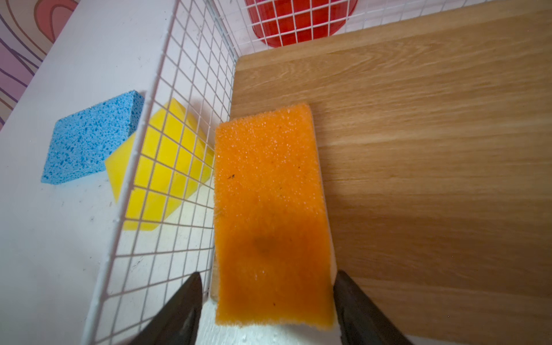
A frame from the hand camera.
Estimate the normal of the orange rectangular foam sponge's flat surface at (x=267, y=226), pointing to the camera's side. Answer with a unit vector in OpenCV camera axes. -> (-0.19, -0.31, -0.93)
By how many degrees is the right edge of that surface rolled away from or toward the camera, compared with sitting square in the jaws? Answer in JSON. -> {"direction": "toward", "degrees": 15}
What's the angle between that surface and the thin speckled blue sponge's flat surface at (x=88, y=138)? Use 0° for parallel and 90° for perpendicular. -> 2 deg.
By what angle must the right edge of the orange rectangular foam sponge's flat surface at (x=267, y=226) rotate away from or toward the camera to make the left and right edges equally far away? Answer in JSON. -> {"turn": "away", "degrees": 13}
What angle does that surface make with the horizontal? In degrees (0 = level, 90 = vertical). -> 4 deg.
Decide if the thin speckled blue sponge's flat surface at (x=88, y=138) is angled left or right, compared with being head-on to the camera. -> Left.
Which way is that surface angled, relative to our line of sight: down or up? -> Up.
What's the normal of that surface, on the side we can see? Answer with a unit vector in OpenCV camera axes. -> (-0.22, -0.28, -0.93)
